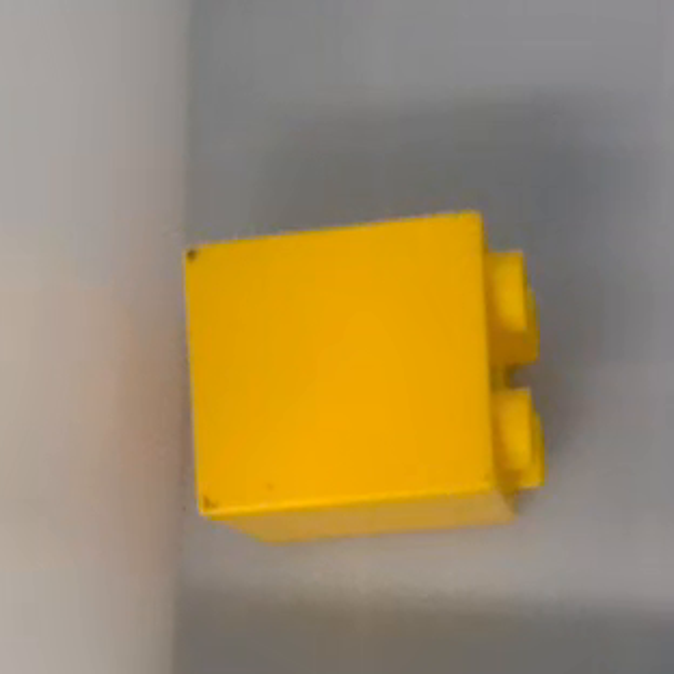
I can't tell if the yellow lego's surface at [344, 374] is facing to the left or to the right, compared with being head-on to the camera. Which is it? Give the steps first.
Normal (right, down, forward): (-0.18, -0.22, -0.96)
Result: left

